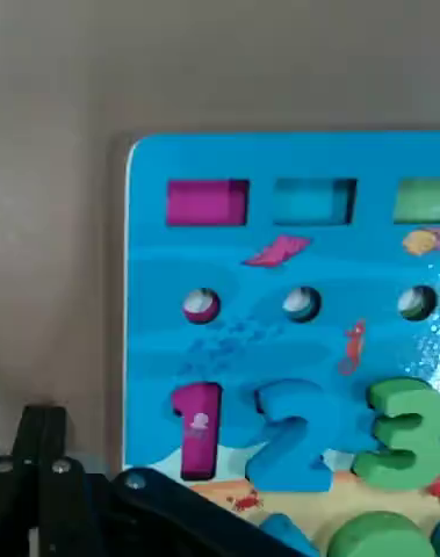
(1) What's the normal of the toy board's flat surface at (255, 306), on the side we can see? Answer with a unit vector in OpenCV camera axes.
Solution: x=0.30, y=0.22, z=-0.93
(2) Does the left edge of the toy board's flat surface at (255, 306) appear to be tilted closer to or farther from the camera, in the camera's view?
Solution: closer
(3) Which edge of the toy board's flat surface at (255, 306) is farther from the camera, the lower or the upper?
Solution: lower
